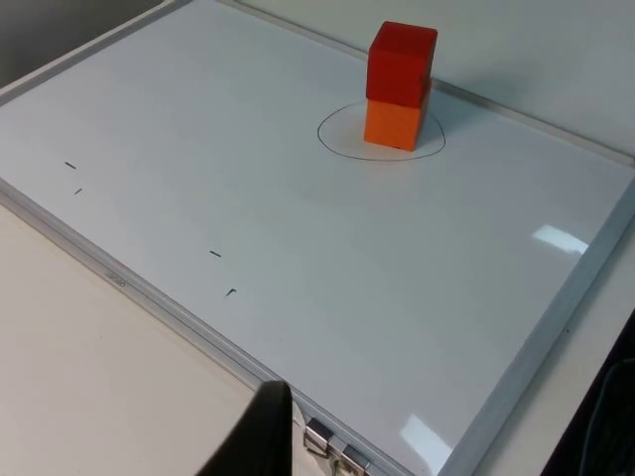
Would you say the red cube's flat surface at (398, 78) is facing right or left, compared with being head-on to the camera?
left
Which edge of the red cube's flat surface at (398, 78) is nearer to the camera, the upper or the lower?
upper
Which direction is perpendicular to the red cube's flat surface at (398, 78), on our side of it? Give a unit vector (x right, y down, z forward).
(-0.33, 0.69, -0.65)
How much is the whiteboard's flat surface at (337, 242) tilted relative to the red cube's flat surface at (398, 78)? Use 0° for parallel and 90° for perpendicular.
88 degrees
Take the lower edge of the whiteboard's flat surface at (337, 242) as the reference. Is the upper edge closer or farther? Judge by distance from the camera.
farther
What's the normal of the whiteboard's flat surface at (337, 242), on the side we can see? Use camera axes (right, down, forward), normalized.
(-0.03, -0.67, -0.74)
